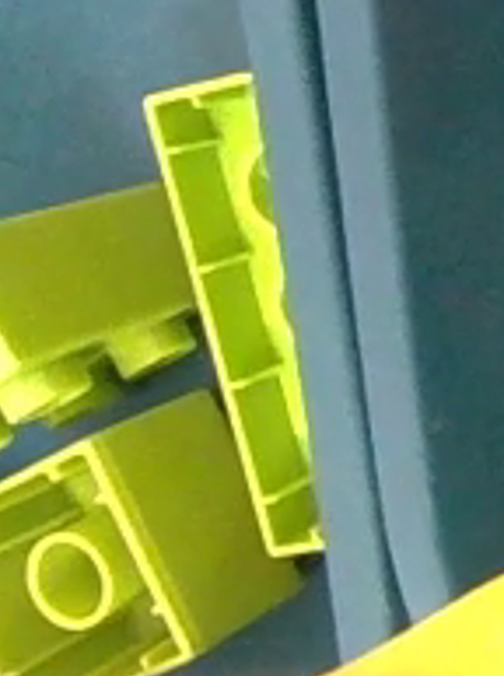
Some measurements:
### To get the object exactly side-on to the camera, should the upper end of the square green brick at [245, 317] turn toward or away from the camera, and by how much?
turn it away from the camera by 7°

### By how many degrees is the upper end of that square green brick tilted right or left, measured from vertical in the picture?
left by 13°

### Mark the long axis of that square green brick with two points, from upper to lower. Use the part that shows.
[193, 83] and [299, 556]

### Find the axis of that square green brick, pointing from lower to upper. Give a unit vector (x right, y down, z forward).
x=-0.24, y=-0.96, z=-0.14

